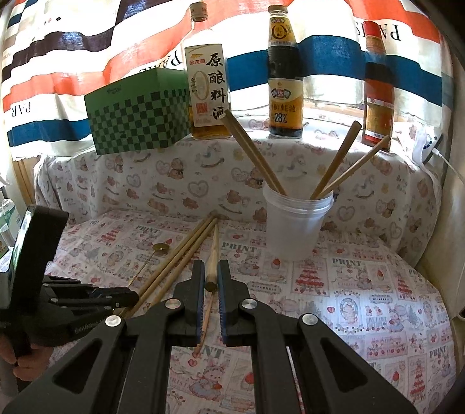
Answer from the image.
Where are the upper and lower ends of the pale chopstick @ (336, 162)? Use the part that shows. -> (358, 122) and (311, 200)
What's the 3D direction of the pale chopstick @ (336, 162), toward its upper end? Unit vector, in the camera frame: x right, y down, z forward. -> [-0.04, -0.41, -0.91]
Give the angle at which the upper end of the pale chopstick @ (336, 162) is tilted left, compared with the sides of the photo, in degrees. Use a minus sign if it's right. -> -31
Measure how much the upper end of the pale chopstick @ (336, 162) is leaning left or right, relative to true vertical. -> Right by 18 degrees
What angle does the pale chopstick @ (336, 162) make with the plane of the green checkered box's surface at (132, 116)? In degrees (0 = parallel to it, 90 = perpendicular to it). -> 31 degrees
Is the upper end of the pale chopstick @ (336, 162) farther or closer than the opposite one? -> Closer
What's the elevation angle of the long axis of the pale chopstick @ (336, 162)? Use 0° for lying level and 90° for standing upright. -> 54 degrees
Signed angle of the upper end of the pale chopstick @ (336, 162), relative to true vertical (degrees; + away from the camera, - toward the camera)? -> -33
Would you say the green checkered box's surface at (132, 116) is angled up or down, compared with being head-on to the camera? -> Down
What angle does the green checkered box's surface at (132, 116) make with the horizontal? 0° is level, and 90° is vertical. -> 86 degrees
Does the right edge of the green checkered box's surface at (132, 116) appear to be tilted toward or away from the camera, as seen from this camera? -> Toward
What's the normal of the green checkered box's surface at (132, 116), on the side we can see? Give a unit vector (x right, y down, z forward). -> [-0.18, 0.56, -0.81]
